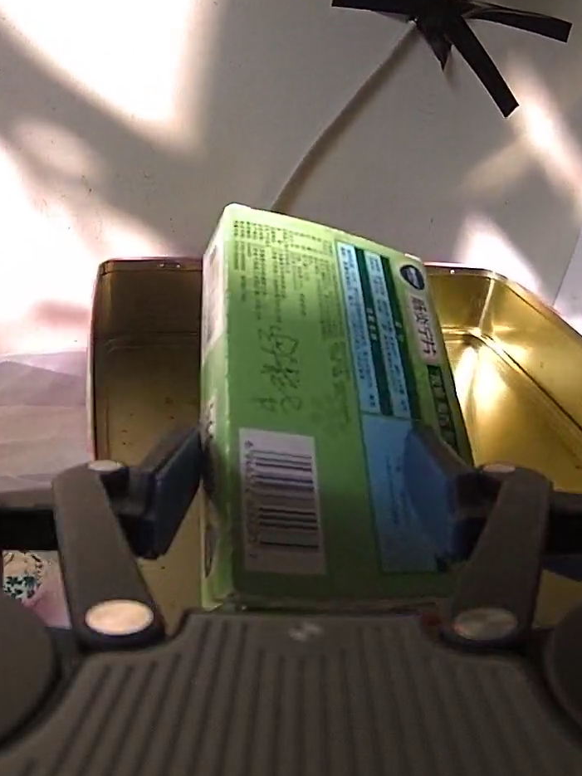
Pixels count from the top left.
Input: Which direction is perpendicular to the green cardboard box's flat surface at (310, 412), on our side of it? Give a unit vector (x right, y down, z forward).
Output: x=0.34, y=-0.50, z=-0.80
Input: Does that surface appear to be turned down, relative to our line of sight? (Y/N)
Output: N
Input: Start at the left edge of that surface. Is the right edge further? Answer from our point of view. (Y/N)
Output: Y
